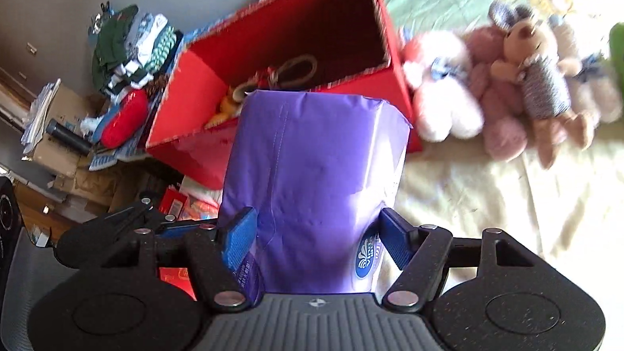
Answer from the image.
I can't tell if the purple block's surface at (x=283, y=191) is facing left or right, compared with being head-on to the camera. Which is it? Left
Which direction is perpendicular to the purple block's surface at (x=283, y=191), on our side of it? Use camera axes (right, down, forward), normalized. [-0.33, -0.01, -0.94]
